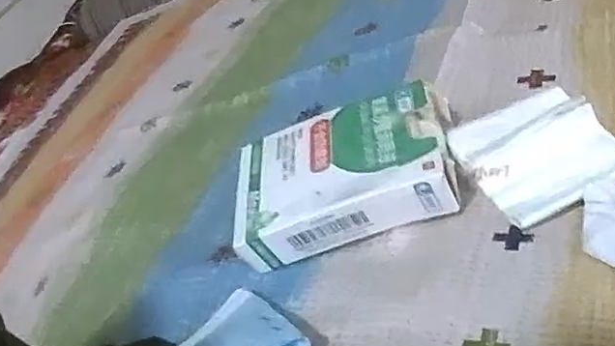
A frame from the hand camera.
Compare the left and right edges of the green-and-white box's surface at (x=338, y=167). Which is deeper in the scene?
the left edge
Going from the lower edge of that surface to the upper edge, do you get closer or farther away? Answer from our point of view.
farther away
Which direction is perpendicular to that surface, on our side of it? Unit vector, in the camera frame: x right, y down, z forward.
[-0.46, -0.64, -0.62]
